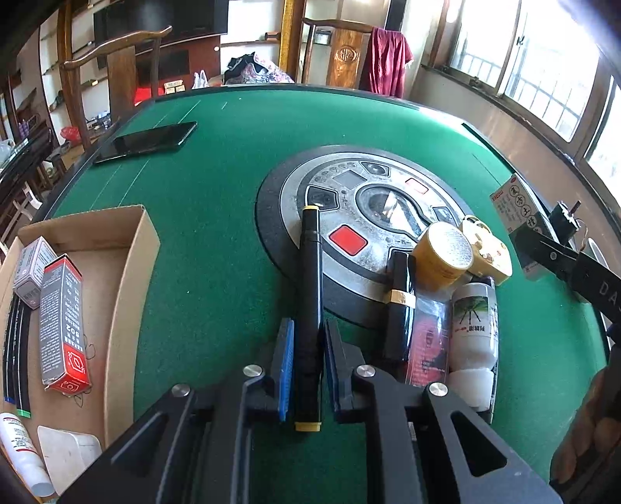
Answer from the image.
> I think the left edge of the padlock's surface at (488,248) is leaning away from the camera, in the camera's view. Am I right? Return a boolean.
False
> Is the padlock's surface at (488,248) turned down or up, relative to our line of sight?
Up.
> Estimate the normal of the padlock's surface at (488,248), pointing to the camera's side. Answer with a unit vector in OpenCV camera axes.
x=0.13, y=-0.59, z=-0.79
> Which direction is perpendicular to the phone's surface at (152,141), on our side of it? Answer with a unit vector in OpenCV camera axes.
x=0.10, y=-0.59, z=-0.80
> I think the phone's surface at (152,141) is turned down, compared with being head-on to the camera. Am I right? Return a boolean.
False
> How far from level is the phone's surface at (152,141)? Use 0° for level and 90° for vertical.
1 deg.
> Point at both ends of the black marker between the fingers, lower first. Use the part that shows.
(306,432) and (312,204)
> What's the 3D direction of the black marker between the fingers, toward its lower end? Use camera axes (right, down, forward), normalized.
x=-0.02, y=0.79, z=-0.62
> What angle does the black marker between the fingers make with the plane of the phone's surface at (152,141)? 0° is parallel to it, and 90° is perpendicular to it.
2 deg.
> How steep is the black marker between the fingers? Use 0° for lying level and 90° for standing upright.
1 deg.
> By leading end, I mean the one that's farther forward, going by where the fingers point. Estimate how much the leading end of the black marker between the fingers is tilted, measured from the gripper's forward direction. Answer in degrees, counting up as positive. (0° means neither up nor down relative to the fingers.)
39
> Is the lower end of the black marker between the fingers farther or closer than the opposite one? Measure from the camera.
Closer.
